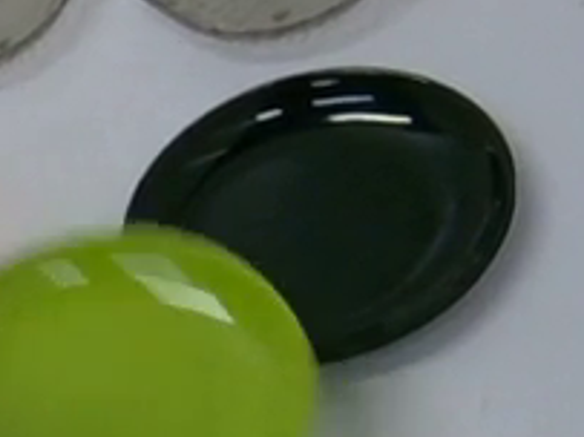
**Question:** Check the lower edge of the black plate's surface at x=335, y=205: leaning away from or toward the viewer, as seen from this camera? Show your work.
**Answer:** Normal (right, down, forward): x=-0.14, y=-0.60, z=-0.79
Result: toward the viewer

